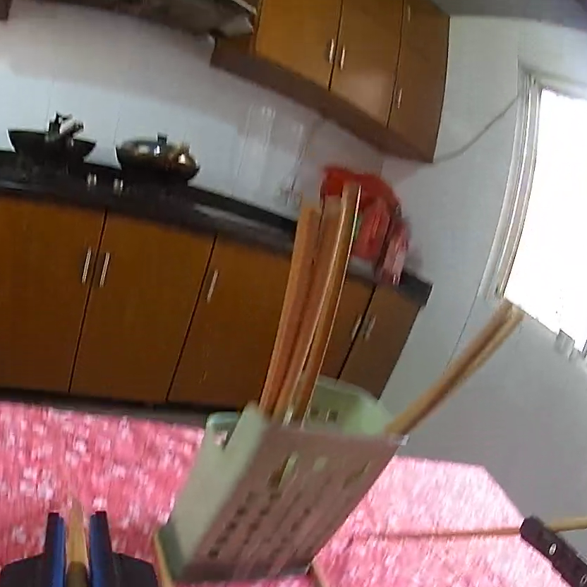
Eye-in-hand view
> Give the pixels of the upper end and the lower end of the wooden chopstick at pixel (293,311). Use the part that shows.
(314,207) and (264,413)
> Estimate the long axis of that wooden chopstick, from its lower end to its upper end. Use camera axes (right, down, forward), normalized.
(0.22, -0.85, -0.49)
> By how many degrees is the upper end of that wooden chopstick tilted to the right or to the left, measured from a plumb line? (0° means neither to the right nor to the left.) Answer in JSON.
{"direction": "left", "degrees": 7}
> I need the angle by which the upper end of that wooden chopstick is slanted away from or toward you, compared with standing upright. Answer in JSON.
{"direction": "toward", "degrees": 21}
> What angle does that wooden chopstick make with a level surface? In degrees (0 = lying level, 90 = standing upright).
68°
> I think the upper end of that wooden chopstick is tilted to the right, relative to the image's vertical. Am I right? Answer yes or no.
Yes
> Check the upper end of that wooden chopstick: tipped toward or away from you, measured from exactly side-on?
Toward
